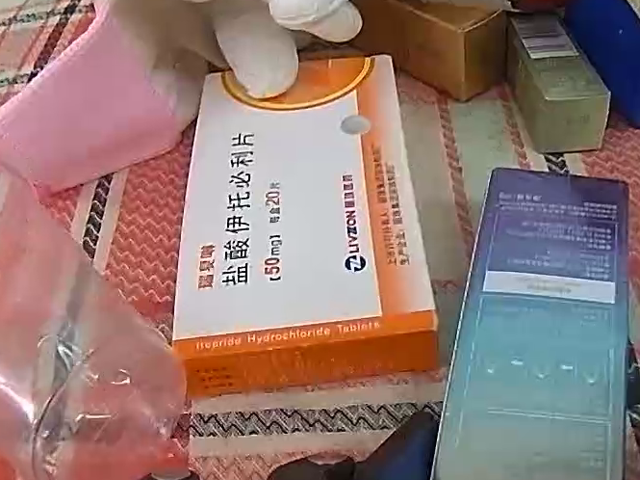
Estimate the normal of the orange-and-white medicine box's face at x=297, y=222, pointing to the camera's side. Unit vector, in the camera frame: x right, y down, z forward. [-0.10, -0.66, -0.74]
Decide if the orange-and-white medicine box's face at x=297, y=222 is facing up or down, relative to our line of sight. Up
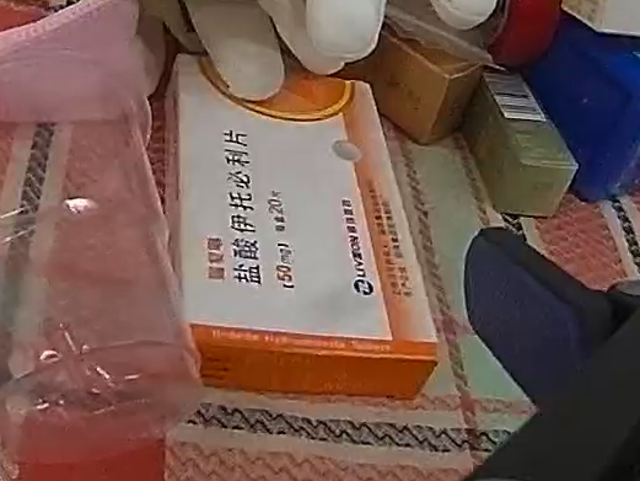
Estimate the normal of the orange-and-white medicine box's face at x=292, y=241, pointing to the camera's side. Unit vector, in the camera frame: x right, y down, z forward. [0.30, -0.67, -0.68]
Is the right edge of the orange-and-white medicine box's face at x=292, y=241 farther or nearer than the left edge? Farther
